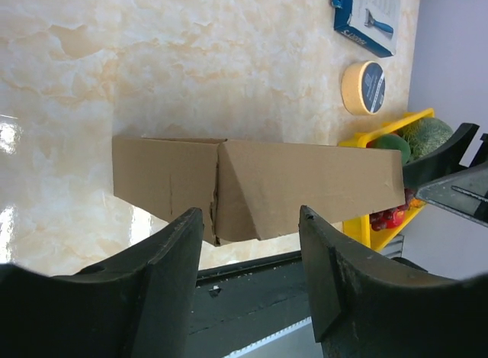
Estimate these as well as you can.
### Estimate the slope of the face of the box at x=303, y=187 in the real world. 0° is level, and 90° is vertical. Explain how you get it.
Normal (right, down, forward): (0.64, -0.11, -0.76)
Up: (0.65, 0.11, -0.75)
Result: 12 deg

